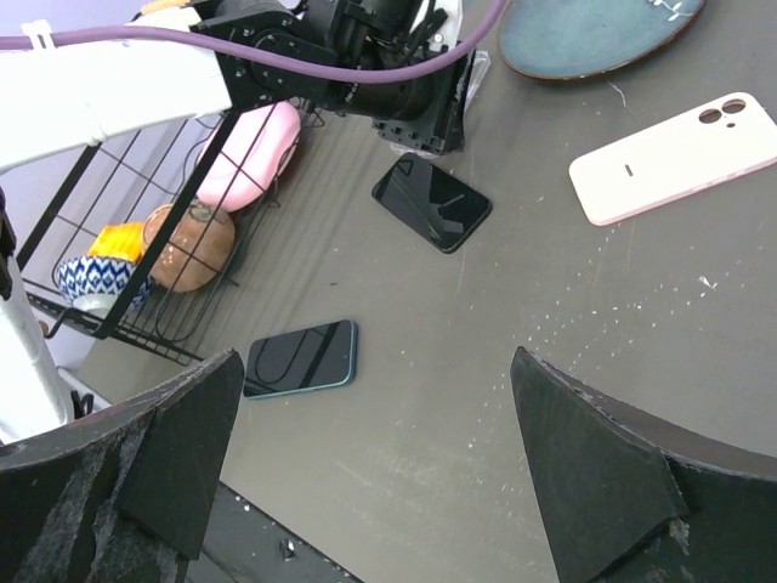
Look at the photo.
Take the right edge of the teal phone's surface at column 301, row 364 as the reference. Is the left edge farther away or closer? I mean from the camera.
Farther away.
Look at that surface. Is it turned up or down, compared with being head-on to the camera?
Up.
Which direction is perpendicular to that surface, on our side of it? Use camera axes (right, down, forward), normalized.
(-0.49, -0.42, -0.77)
